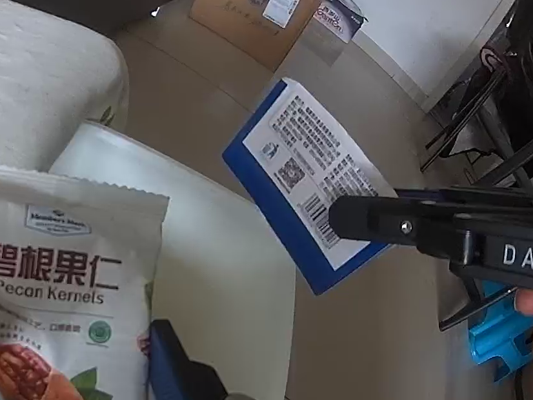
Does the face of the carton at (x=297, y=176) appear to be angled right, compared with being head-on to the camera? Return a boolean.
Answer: false
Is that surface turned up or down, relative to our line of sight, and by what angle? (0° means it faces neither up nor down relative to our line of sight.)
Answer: 2 deg down
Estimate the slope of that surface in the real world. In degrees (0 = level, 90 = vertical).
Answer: 74 deg
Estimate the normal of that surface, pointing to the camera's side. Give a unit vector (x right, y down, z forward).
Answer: (-0.35, 0.08, -0.93)
